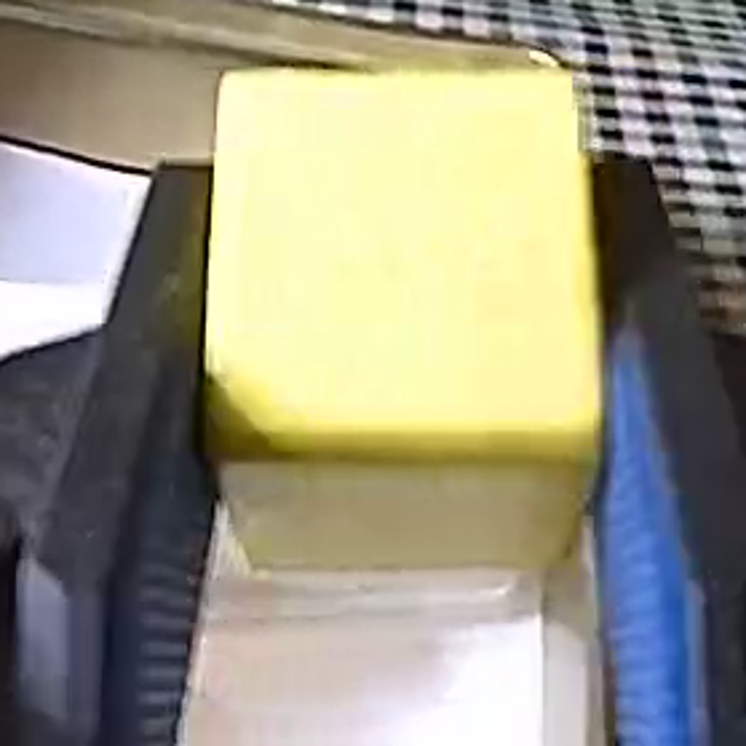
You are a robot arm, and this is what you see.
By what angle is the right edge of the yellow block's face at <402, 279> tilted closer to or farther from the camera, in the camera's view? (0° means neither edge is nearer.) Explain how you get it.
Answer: Normal (right, down, forward): (-0.03, -0.34, -0.94)
Result: 1° closer.
